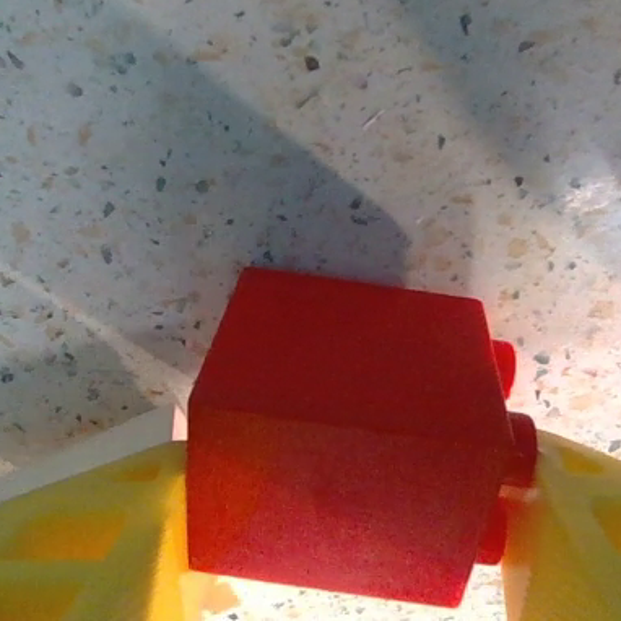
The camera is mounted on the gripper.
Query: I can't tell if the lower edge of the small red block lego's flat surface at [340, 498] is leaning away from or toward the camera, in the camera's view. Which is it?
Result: away from the camera
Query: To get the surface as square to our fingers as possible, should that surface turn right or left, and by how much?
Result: turn it right by 4°
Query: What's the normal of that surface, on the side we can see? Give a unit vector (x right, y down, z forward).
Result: (-0.12, 0.51, -0.85)
